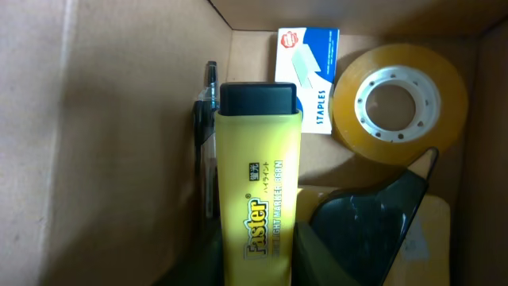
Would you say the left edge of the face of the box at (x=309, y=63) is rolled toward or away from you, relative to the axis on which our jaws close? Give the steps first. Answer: Normal (right, down, forward): (-0.17, -0.05, -0.98)
Line between the fingertips: (1.00, 0.01, -0.01)
Result: away from me
